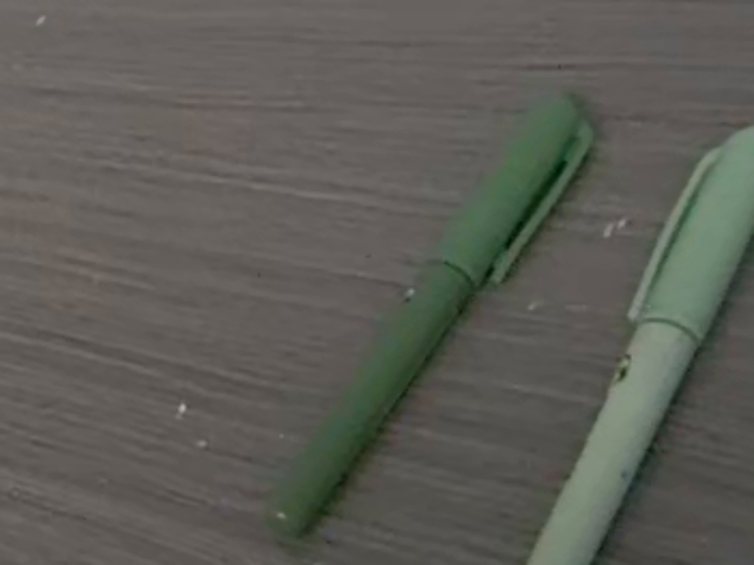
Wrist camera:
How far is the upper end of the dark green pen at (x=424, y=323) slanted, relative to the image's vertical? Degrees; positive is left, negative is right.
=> -35
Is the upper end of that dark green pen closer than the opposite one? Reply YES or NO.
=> NO
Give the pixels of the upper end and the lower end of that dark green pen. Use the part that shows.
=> (x=581, y=100) and (x=280, y=528)
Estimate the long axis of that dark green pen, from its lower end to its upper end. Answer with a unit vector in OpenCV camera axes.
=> (0.50, -0.76, 0.41)
